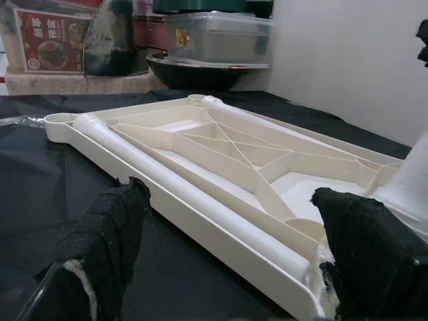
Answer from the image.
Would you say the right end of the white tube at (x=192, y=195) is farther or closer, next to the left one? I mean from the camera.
Closer

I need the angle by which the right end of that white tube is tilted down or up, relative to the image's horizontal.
Down by 34°

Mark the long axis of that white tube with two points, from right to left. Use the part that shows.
(x=308, y=271) and (x=77, y=118)

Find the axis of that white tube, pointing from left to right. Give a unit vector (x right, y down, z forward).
[0.73, 0.38, -0.57]

